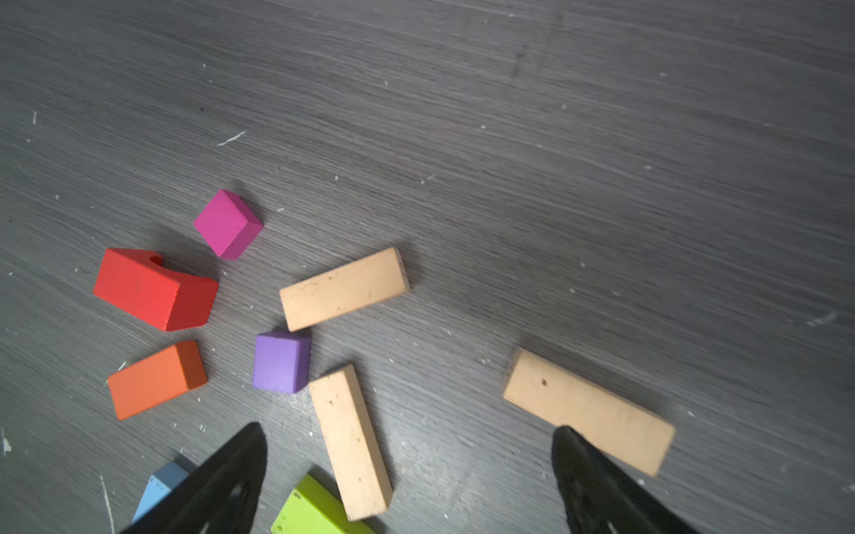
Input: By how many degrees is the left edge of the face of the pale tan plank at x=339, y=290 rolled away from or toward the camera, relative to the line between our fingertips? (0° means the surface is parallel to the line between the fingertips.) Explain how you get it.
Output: Normal (right, down, forward): x=-0.14, y=-0.03, z=-0.99
Line between the fingertips: x=1.00, y=0.00, z=0.06
Result: away from the camera by 12 degrees
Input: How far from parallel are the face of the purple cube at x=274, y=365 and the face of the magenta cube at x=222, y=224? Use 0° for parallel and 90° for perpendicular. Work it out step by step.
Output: Normal (right, down, forward): x=-0.09, y=-0.04, z=-1.00
Other normal: x=-0.14, y=-0.04, z=-0.99
Result: 3 degrees
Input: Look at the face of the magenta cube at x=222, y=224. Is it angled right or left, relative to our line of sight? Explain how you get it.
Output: Normal (right, down, forward): x=-0.14, y=-0.04, z=-0.99
Result: left
